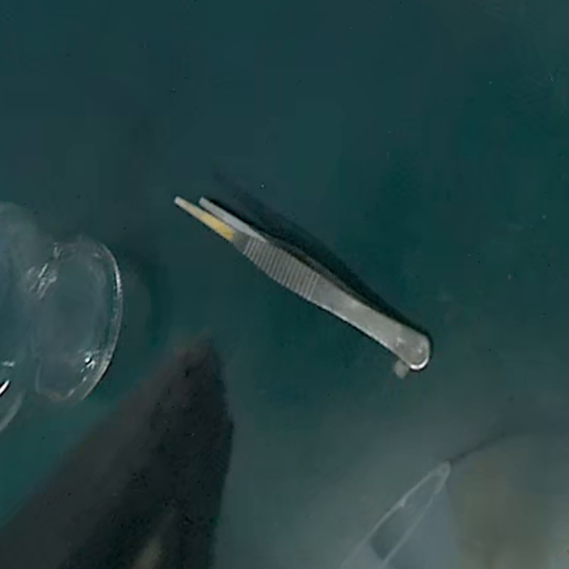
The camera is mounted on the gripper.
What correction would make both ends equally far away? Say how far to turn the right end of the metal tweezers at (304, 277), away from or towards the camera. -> turn it 34 degrees away from the camera
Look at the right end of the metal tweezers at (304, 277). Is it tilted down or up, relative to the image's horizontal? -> down
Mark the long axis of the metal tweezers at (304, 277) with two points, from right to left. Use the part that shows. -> (429, 360) and (178, 193)
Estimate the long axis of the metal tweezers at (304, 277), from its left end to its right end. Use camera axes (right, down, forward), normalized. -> x=0.70, y=0.45, z=-0.55
